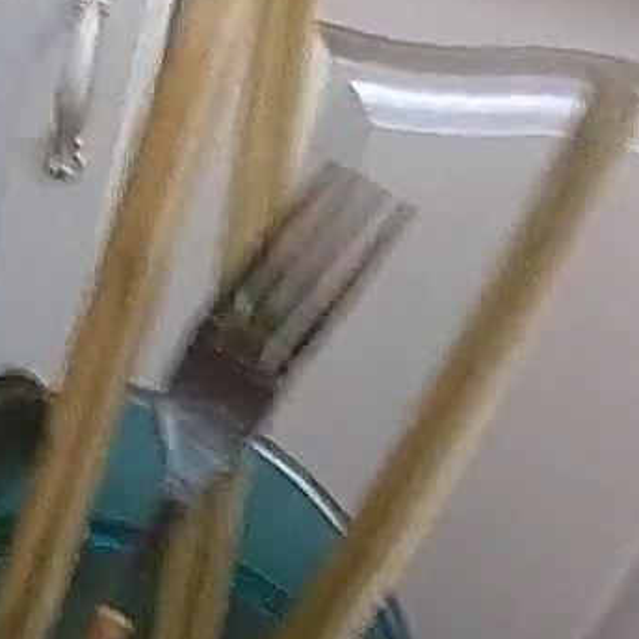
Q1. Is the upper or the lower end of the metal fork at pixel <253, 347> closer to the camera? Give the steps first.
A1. Ends: upper <361, 173>; lower <143, 520>
Axis, lower to upper (right, down, forward): (0.53, -0.82, -0.20)
Result: The upper end.

